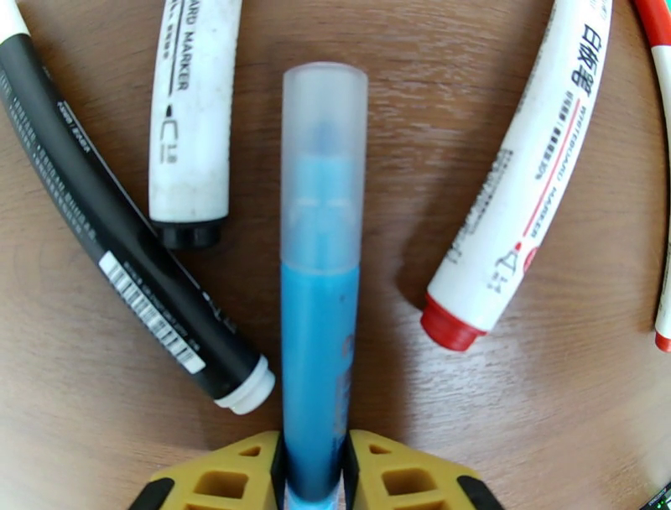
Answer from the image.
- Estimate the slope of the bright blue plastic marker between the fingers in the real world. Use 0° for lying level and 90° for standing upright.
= 1 degree
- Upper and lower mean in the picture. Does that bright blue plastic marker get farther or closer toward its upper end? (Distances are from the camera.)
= closer
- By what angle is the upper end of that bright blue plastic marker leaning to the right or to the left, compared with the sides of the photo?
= 2 degrees to the right
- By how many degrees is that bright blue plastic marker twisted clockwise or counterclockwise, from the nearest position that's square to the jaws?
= 1 degree clockwise
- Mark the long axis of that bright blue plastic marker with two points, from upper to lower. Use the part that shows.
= (326, 63) and (311, 508)
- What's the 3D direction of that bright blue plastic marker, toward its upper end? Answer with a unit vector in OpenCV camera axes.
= (0.04, -0.97, -0.25)
